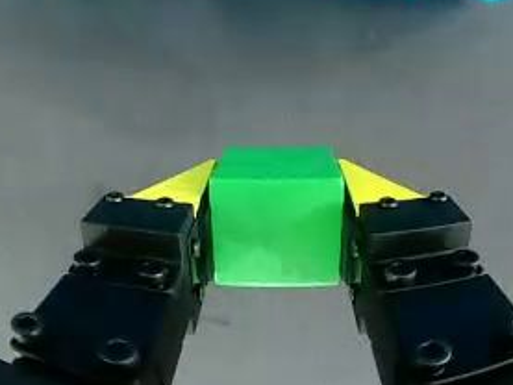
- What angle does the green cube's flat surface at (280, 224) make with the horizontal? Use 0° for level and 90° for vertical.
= 6 deg.
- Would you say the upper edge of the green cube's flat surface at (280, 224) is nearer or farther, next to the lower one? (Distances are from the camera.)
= Nearer.
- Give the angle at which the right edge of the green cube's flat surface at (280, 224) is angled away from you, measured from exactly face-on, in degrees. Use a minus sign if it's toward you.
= -2
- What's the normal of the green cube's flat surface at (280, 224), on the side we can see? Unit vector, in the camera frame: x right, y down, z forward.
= x=-0.09, y=0.26, z=-0.96
